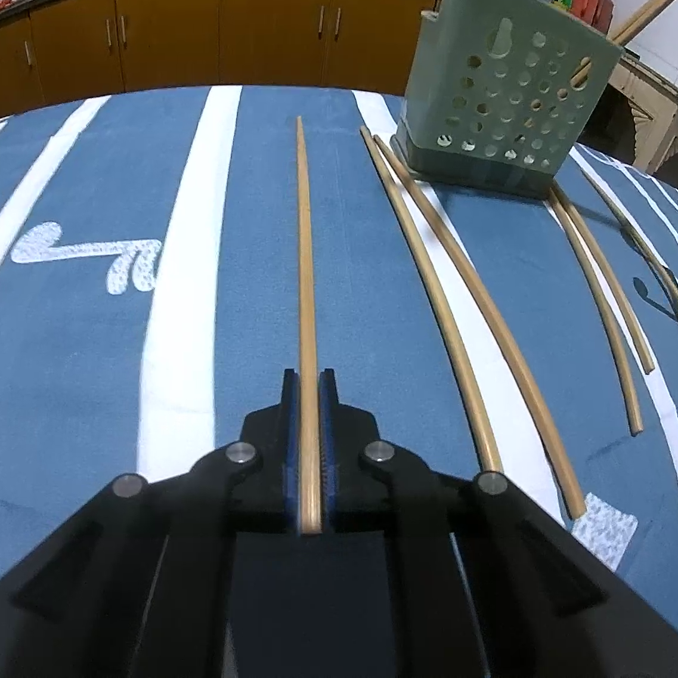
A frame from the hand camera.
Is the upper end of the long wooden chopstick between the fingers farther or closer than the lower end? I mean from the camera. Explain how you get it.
Ends: upper (301, 116); lower (313, 533)
Axis, lower to upper (right, down, forward): [-0.08, -0.84, 0.54]
Result: farther
